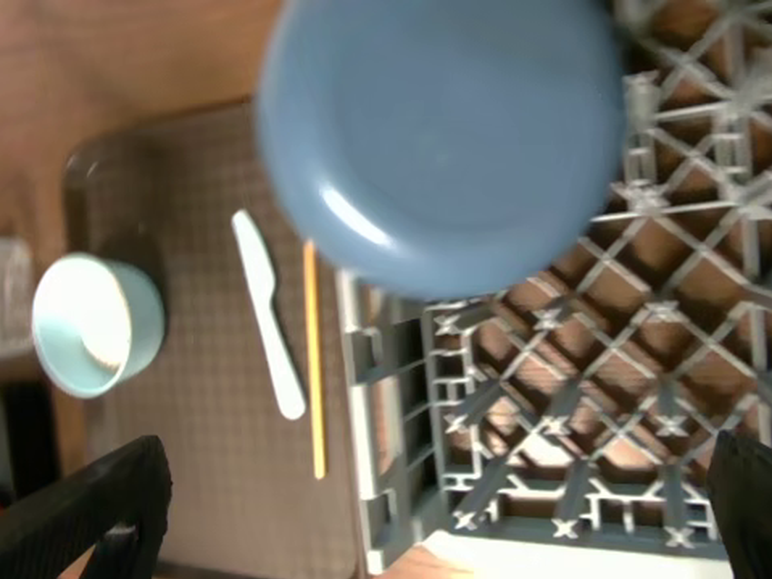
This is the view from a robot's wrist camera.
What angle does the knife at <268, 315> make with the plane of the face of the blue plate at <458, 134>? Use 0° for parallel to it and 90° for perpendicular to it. 13°
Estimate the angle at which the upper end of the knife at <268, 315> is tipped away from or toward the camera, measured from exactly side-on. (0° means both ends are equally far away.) 4° away from the camera
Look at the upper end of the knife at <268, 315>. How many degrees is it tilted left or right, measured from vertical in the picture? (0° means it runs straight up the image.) 14° left
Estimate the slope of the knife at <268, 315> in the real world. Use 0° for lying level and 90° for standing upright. 0°
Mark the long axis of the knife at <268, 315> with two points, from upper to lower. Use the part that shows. <242, 209> and <293, 419>
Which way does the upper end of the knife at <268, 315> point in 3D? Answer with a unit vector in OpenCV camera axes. (-0.24, -0.97, 0.06)
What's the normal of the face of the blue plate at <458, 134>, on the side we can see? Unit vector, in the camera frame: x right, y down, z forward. (0.06, 0.16, -0.99)
